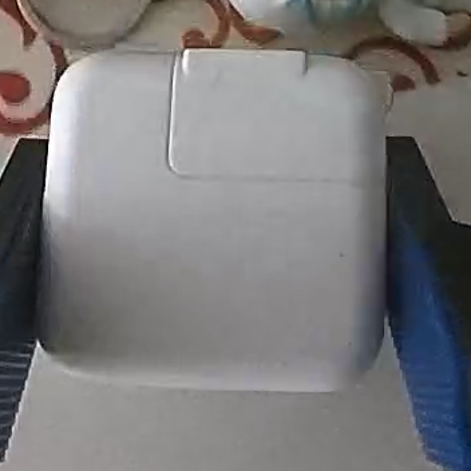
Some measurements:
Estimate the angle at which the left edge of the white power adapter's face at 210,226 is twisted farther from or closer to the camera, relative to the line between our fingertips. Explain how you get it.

Normal (right, down, forward): (0.01, -0.03, -1.00)
Line between the fingertips: (1.00, 0.00, 0.04)
Result: 2 degrees farther

